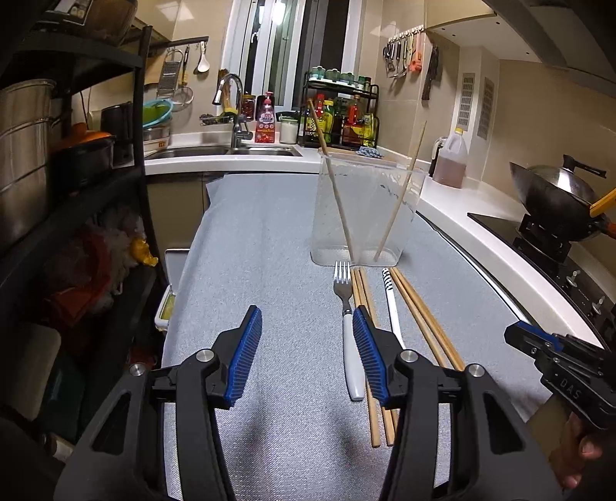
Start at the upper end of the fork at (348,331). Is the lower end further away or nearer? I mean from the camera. Nearer
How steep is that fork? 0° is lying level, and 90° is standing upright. 1 deg
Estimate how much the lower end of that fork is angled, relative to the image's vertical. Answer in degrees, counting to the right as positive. 7
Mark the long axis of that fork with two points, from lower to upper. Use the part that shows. (356,401) and (338,261)
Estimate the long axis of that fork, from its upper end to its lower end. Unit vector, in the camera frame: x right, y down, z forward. (-0.02, 0.51, -0.86)
